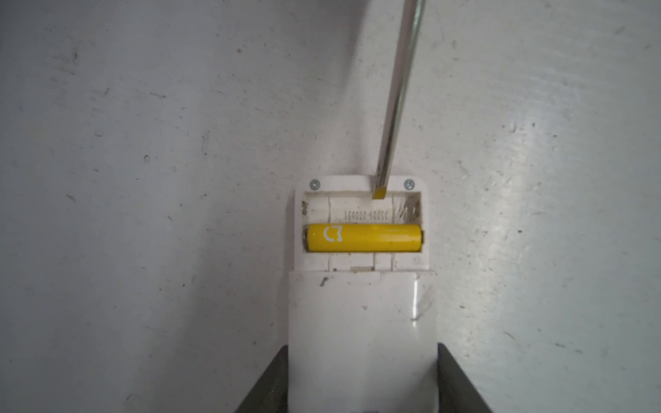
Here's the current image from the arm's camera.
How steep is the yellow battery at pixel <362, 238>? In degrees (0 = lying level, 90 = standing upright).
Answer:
4 degrees
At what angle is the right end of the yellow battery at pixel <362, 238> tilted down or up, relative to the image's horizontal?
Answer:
1 degree up
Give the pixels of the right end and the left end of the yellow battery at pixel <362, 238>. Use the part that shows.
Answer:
<422, 238> and <303, 239>
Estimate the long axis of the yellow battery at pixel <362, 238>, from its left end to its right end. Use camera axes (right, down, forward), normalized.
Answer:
(0.99, -0.03, -0.14)
